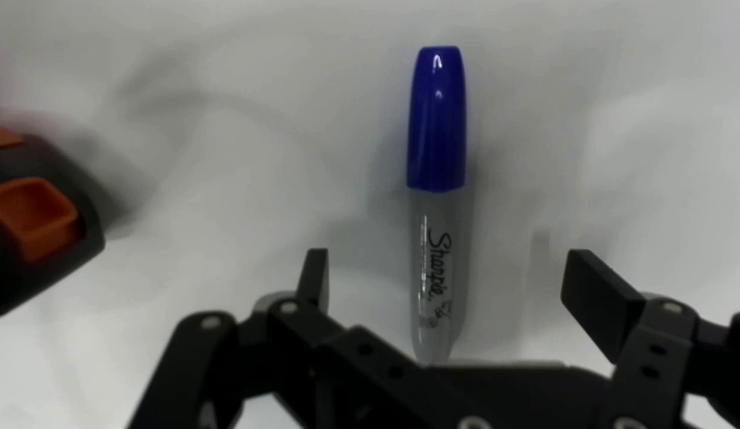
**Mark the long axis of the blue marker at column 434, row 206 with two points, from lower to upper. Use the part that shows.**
column 429, row 364 and column 438, row 46

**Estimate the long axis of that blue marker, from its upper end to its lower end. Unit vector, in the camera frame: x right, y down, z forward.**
x=0.03, y=0.91, z=0.41

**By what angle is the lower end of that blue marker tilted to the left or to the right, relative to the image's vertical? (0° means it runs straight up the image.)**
2 degrees left

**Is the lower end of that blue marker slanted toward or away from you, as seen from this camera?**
away

